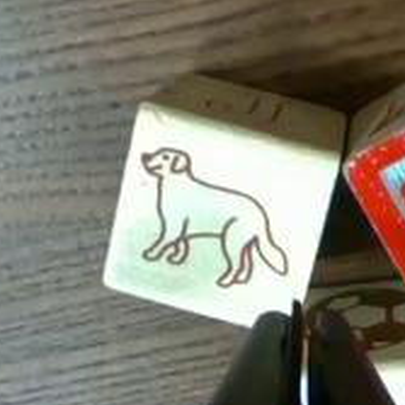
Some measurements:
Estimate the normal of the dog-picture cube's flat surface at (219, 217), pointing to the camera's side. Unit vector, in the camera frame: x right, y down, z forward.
x=-0.21, y=0.30, z=-0.93
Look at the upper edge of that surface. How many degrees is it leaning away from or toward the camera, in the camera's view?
19 degrees toward.
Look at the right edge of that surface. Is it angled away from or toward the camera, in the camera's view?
Toward.
